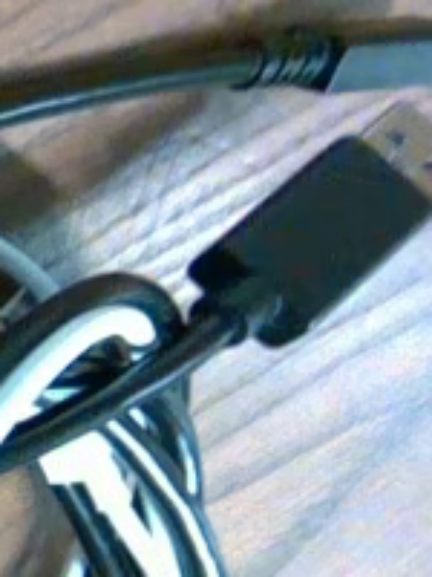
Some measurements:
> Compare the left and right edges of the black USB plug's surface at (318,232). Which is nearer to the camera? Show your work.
Normal (right, down, forward): (0.60, -0.32, -0.73)
Result: Left
